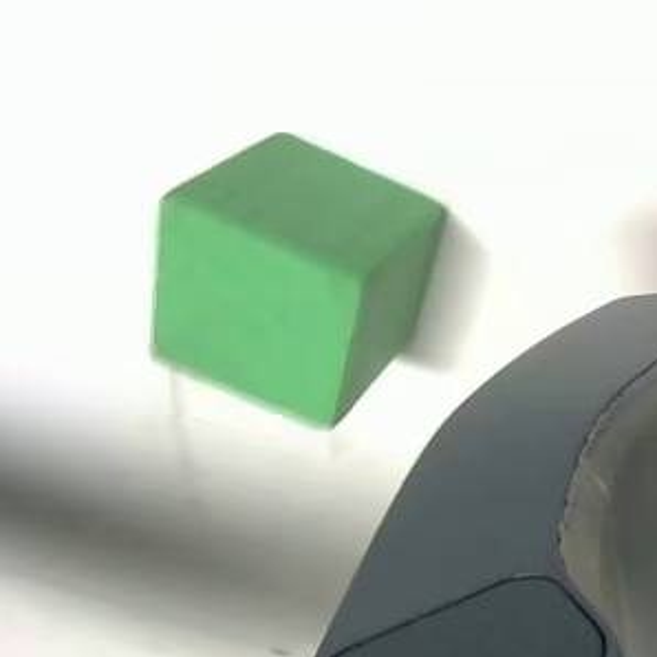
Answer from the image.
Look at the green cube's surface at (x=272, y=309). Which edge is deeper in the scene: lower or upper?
Lower.
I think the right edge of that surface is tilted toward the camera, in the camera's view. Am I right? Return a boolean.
True
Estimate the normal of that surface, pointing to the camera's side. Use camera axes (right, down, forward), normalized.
[-0.45, 0.49, -0.74]
